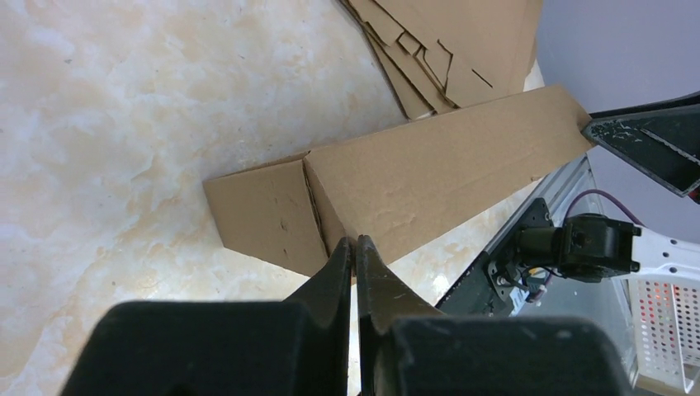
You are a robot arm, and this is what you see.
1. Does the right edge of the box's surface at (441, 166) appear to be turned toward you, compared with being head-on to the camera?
no
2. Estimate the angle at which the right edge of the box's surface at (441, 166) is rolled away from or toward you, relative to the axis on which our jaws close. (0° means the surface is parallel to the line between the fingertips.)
away from me by 29 degrees
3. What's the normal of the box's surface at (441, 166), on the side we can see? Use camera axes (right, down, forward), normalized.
[0.47, -0.29, -0.84]
